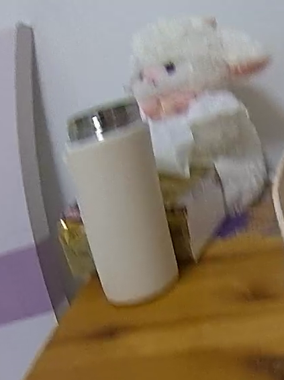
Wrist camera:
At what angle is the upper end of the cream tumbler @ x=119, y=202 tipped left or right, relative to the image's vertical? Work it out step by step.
Ends: upper x=101, y=105; lower x=144, y=300
Result: Left by 13 degrees
